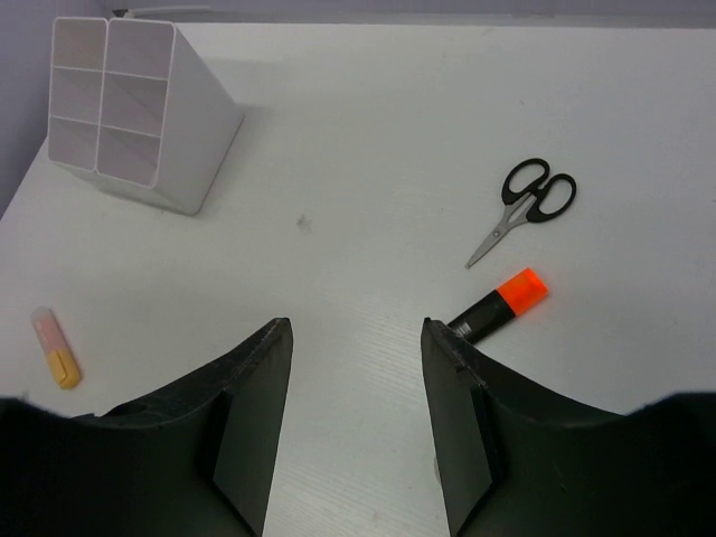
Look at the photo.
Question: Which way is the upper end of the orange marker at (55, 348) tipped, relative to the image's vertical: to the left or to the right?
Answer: Left

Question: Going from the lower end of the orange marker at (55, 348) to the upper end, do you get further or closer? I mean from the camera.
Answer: Further

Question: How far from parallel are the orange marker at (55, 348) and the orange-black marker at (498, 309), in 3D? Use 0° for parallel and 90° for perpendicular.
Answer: 76°

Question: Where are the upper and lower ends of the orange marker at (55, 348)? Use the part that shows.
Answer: (39, 308) and (72, 388)

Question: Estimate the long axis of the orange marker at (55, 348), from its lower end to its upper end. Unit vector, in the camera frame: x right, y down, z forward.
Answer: x=-0.64, y=-0.59, z=0.50

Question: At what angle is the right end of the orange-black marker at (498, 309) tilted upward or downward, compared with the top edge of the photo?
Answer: 33° up

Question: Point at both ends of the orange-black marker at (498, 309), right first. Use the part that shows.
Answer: (541, 281) and (456, 336)

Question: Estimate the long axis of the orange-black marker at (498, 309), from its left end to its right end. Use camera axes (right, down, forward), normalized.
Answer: x=0.82, y=-0.56, z=-0.10

